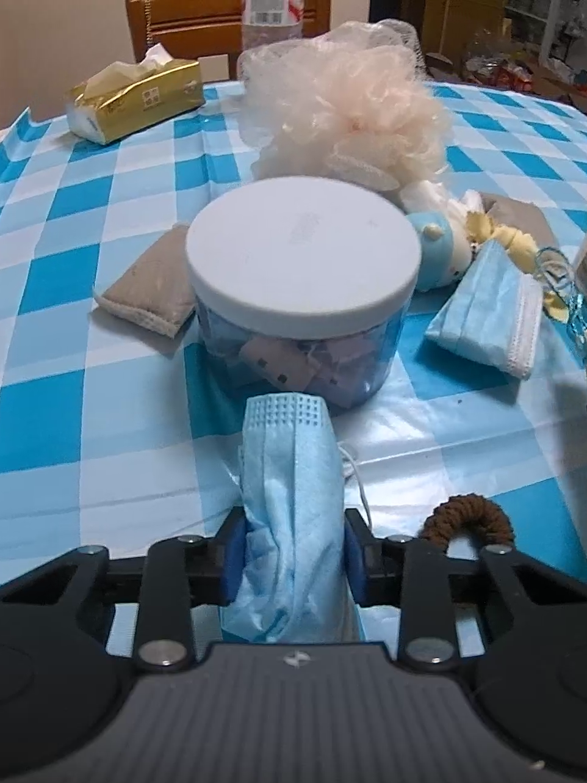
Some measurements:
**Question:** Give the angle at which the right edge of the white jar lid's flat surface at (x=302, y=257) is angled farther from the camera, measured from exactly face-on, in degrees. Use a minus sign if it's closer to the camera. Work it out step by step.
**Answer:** Normal (right, down, forward): x=0.02, y=-0.56, z=-0.83
Result: 4

